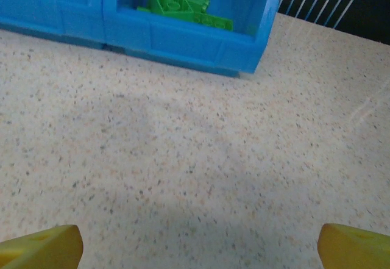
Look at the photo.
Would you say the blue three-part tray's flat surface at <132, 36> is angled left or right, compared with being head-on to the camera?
left
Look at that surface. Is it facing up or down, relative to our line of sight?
down
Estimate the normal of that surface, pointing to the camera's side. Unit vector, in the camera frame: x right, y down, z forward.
(-0.14, 0.82, -0.56)
